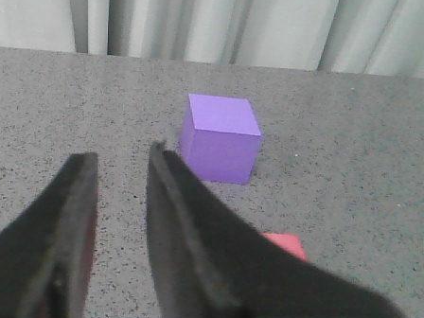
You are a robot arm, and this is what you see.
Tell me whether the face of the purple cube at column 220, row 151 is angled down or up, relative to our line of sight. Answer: down
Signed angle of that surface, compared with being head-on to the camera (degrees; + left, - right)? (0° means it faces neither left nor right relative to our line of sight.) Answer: -8
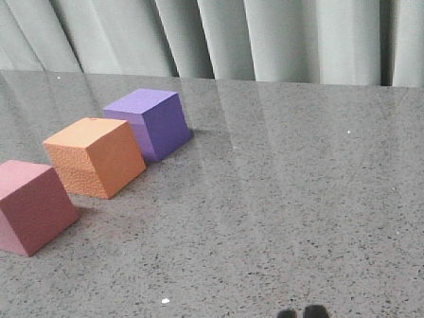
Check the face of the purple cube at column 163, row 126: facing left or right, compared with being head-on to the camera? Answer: right
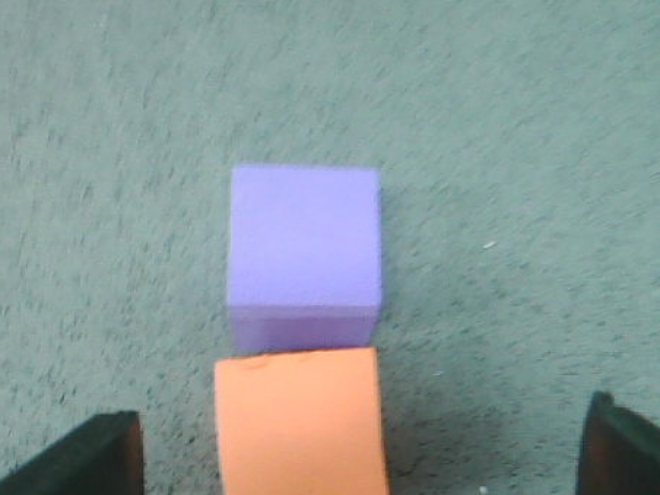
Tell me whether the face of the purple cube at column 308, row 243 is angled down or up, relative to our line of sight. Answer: up
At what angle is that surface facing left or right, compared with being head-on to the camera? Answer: 1° right
